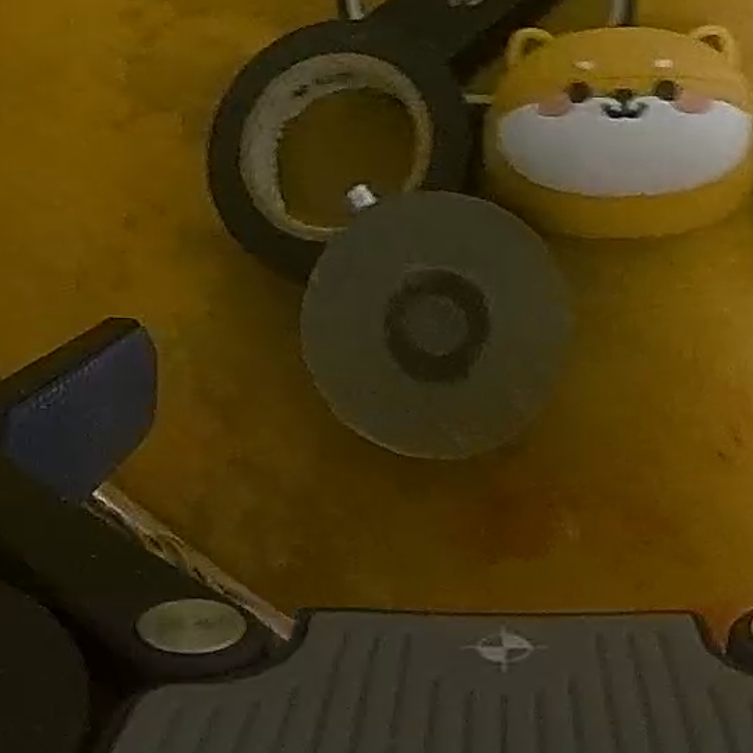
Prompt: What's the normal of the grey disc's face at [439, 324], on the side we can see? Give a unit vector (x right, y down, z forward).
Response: x=-0.05, y=0.06, z=-1.00

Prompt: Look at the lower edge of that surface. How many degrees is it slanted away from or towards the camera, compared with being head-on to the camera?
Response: away by 1°

